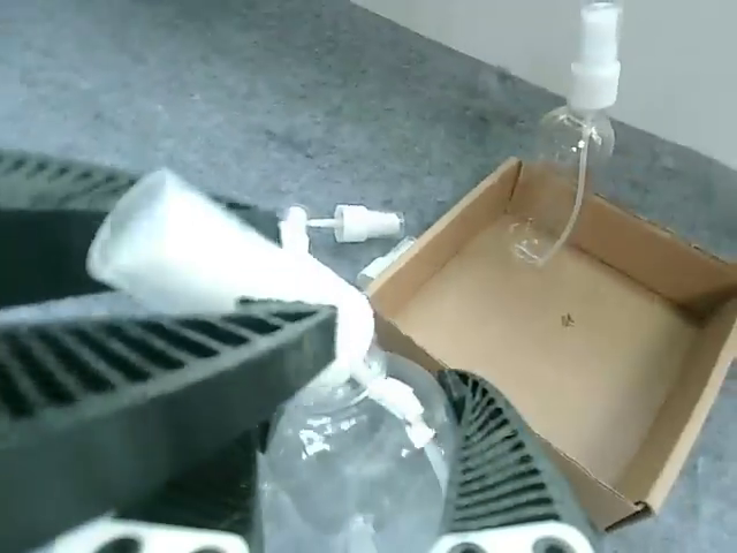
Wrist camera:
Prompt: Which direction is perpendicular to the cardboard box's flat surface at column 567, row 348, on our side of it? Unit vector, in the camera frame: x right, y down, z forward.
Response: (0.04, -0.62, -0.78)

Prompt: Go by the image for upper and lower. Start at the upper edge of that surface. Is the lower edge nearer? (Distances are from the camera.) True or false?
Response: true

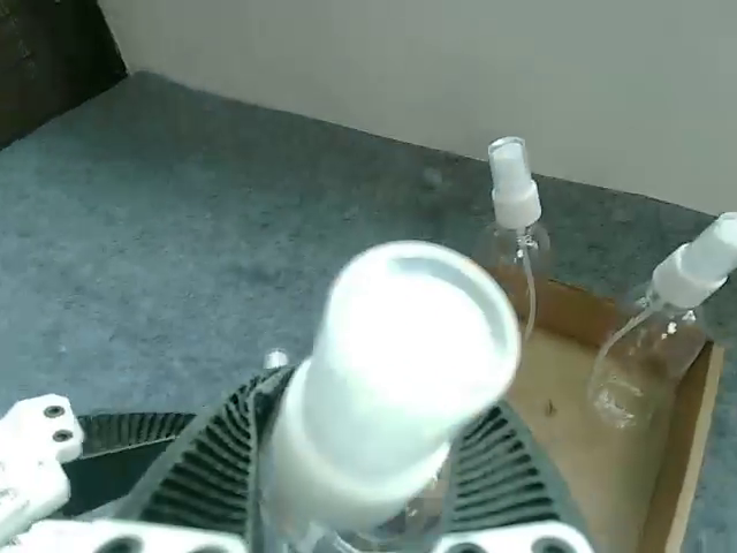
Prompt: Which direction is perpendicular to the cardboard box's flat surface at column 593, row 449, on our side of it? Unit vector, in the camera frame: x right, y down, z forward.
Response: (-0.13, -0.66, -0.74)

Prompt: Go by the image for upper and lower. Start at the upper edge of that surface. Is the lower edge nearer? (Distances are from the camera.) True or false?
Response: true

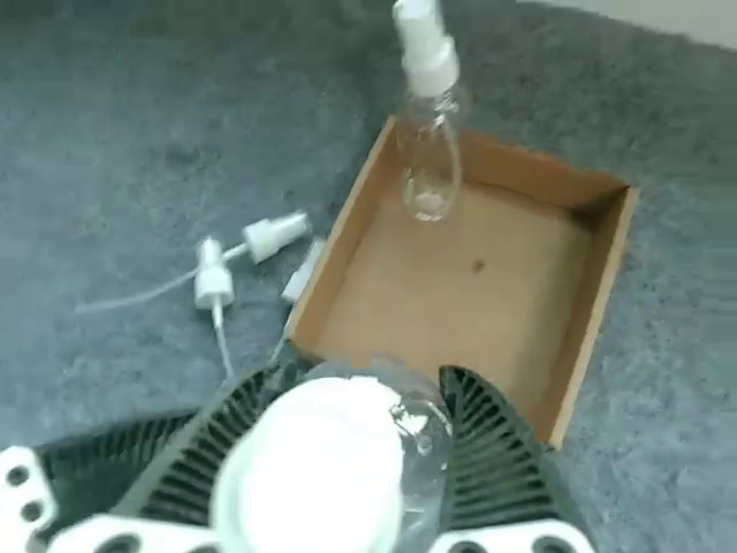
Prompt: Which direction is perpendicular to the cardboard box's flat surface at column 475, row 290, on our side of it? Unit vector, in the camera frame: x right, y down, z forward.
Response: (-0.12, -0.35, -0.93)

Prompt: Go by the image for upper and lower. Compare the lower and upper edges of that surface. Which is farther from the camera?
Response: the upper edge

